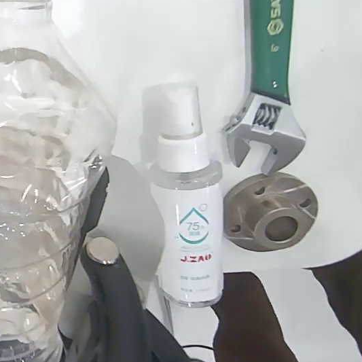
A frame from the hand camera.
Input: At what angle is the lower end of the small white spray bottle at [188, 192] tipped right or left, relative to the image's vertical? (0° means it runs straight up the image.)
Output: Right by 4°
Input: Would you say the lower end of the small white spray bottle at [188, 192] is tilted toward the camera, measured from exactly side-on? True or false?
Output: False
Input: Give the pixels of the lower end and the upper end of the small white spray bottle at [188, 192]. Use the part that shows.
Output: [195, 307] and [178, 82]
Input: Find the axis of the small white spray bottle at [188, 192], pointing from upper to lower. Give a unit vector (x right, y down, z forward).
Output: x=0.07, y=0.95, z=0.30
